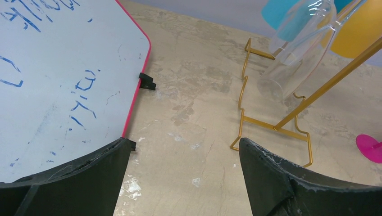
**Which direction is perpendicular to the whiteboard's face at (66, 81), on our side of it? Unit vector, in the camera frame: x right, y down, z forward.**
(0.87, -0.19, -0.46)

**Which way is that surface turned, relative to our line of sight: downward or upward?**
Upward

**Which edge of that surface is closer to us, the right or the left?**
The left edge

